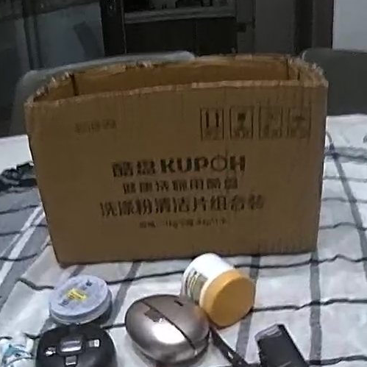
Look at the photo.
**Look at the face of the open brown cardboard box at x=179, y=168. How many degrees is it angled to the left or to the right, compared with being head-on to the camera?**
4 degrees to the left

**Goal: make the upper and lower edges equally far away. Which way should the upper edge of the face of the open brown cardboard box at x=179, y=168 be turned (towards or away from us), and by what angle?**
turn it 24 degrees away from us

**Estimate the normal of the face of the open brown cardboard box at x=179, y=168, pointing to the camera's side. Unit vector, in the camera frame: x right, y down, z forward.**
(-0.06, 0.44, -0.90)

